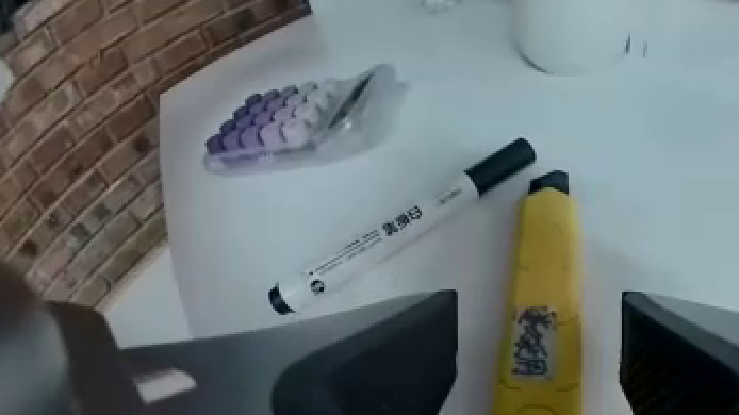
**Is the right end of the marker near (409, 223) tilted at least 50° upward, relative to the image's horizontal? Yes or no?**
no

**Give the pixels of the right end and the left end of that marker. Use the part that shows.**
(532, 147) and (273, 308)

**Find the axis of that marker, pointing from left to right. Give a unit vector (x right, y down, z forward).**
(0.85, -0.51, -0.09)

